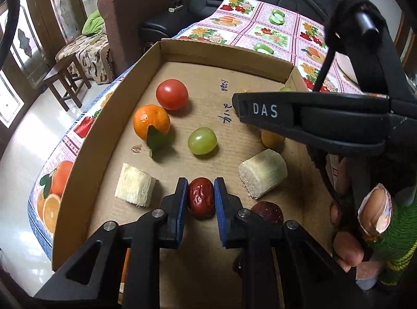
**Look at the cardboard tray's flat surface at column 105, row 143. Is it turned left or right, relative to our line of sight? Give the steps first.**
Normal (right, down, forward): [0.98, 0.08, -0.19]
Result: right

